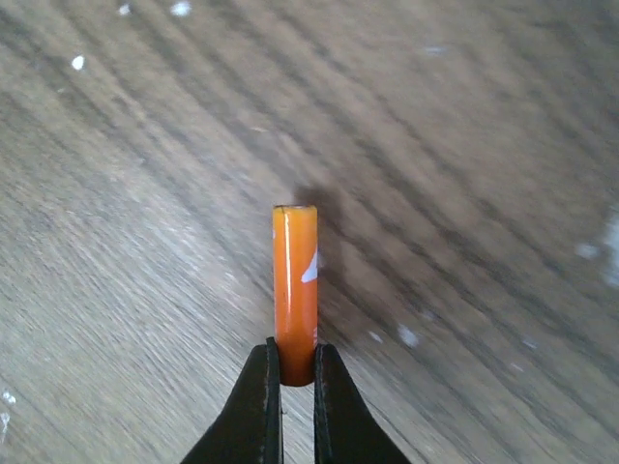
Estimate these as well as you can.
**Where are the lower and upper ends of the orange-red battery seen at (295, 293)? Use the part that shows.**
(296, 386) and (293, 206)

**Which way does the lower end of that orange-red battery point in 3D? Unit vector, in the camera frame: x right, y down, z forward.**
(0.01, 0.98, 0.19)

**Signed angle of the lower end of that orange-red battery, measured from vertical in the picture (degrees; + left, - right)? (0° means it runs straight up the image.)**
-1

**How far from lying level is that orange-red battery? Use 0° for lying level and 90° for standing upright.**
2°

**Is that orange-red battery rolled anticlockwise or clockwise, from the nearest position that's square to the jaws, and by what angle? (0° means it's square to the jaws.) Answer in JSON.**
{"direction": "none", "degrees": 0}

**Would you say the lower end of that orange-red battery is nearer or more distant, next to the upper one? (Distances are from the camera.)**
More distant

